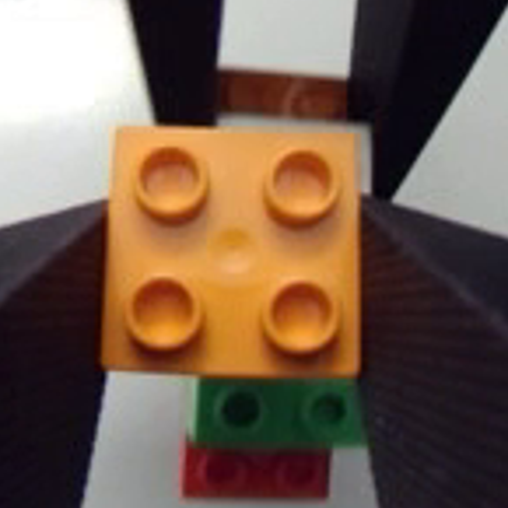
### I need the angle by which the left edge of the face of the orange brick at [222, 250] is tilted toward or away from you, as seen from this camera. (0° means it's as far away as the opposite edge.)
2° toward me.

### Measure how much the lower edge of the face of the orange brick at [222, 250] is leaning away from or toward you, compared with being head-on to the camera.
7° toward me.

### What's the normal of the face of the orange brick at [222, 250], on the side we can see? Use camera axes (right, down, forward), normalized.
[0.08, -0.12, -0.99]

